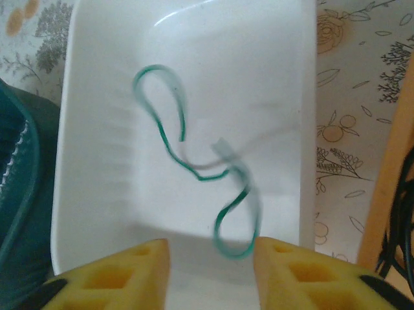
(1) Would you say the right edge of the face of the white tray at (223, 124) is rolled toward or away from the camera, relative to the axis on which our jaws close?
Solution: Toward
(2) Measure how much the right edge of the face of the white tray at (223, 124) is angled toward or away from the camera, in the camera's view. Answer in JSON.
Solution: {"direction": "toward", "degrees": 24}
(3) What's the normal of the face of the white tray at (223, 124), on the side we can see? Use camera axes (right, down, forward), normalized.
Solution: x=-0.46, y=-0.07, z=-0.88
